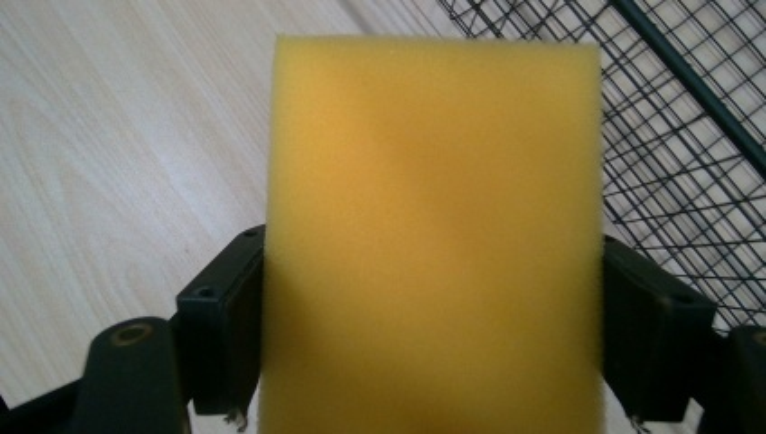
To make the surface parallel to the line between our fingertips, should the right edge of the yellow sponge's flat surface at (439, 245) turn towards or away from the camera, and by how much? 0 degrees.
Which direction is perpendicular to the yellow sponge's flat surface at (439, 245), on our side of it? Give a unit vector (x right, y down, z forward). (0.01, -0.02, -1.00)
